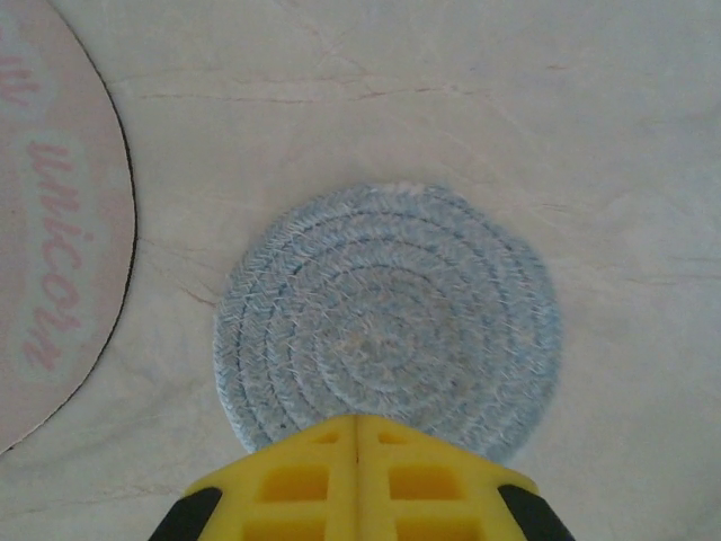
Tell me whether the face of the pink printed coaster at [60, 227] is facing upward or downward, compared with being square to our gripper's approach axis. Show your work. Normal (right, down, forward): [0.06, 0.02, -1.00]
Fingers: [-0.02, -0.44, 0.90]
Result: Up.
